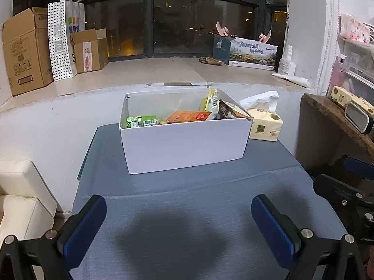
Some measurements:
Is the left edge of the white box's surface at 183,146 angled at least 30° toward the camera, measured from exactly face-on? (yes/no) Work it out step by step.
Normal (right, down, forward): x=0.25, y=0.57, z=-0.78
Result: No

